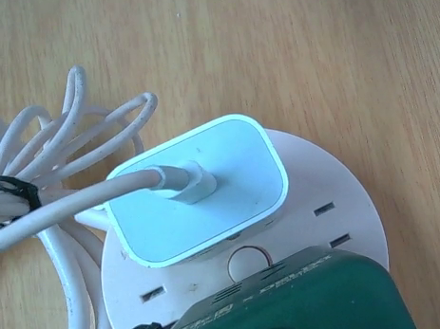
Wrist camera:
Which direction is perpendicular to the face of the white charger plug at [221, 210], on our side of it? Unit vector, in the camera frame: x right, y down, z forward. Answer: x=-0.27, y=-0.30, z=-0.92
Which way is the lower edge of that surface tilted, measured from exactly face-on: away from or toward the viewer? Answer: toward the viewer
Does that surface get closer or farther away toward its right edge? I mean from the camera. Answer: closer
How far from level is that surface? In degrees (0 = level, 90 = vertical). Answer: 1°
